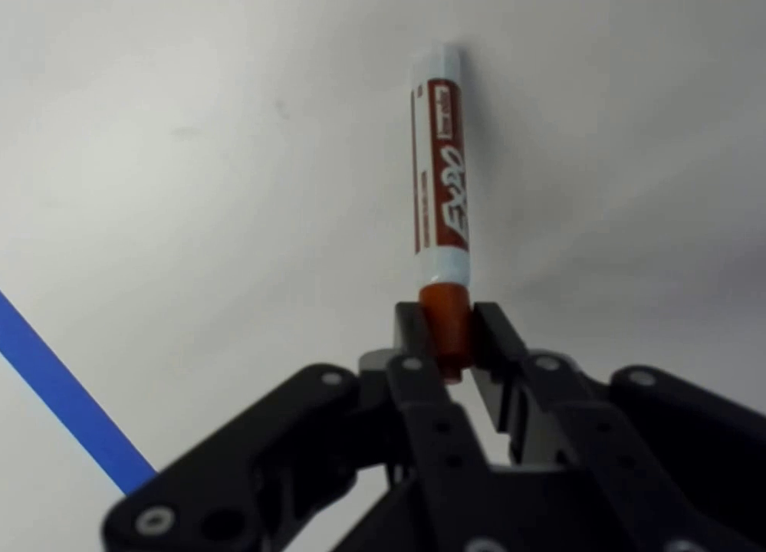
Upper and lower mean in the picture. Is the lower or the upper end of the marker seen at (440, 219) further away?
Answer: upper
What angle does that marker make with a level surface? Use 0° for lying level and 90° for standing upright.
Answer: 40 degrees
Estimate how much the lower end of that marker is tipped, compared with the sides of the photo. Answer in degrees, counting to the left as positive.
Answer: -4
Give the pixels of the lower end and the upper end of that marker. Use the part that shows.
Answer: (451, 383) and (429, 46)
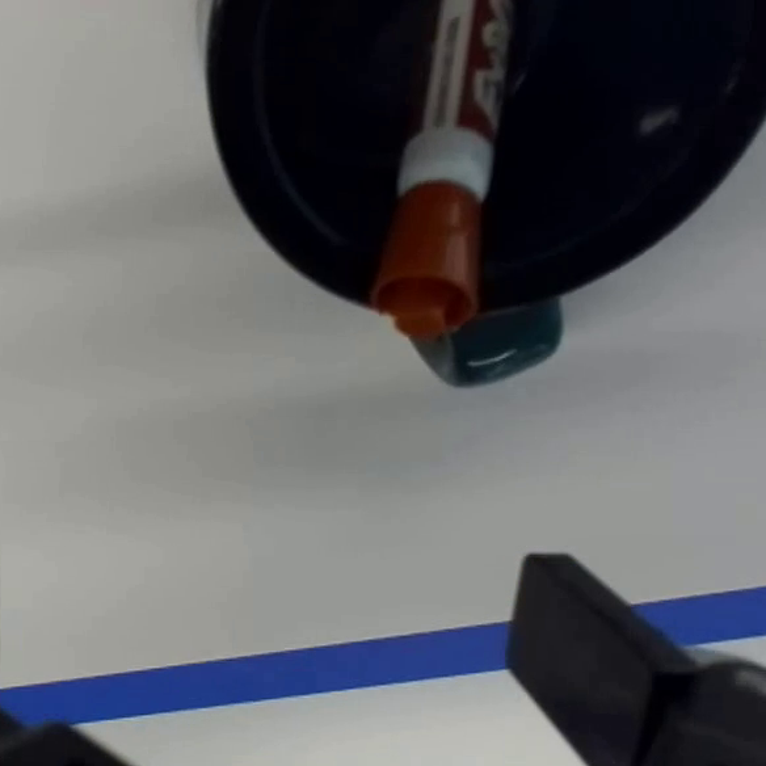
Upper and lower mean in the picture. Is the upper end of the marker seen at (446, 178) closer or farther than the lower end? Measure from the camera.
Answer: farther
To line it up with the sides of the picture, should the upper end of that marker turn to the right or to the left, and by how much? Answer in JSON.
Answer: {"turn": "left", "degrees": 11}
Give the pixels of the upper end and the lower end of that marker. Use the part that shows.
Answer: (480, 0) and (416, 339)
